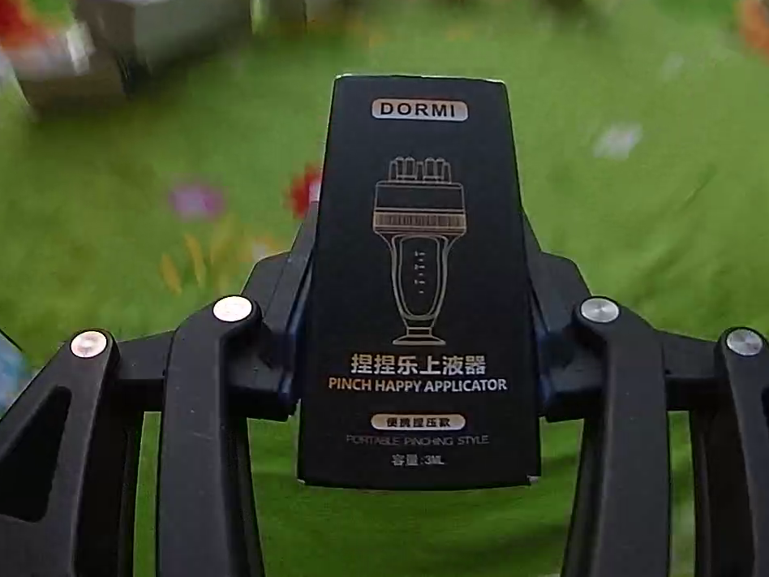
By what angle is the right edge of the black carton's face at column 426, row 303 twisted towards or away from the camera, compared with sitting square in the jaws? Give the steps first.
Normal (right, down, forward): x=0.01, y=-0.27, z=-0.96
Line between the fingertips: x=1.00, y=0.01, z=-0.04
Result: Away from the camera by 2 degrees

